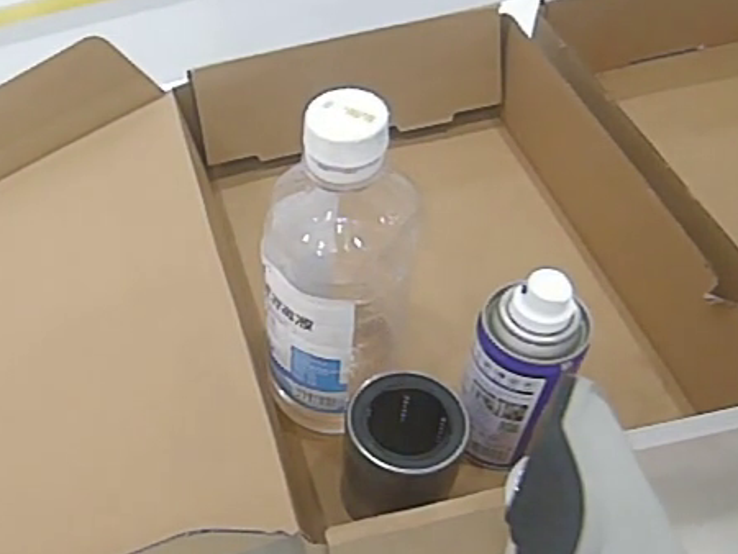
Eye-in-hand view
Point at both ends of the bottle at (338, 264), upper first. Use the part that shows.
(358, 89) and (317, 432)
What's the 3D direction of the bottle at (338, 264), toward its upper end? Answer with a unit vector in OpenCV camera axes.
x=0.11, y=-0.77, z=-0.63
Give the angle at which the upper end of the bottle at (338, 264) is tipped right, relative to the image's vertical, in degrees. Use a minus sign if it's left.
7
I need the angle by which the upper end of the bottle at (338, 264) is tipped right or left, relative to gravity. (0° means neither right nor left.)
right by 4°
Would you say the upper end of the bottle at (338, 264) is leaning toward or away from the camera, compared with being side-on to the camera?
toward
